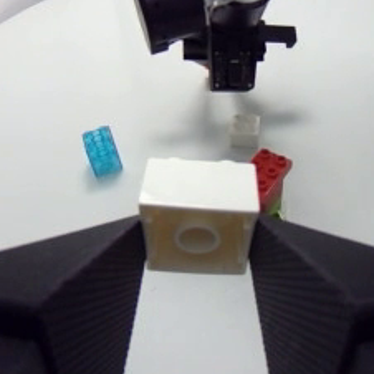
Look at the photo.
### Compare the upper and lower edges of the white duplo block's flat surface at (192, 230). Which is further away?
The lower edge.

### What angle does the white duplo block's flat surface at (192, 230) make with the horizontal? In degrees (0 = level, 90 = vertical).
80°.

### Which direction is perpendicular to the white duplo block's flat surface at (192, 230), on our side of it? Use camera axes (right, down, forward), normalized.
x=-0.02, y=0.63, z=-0.78

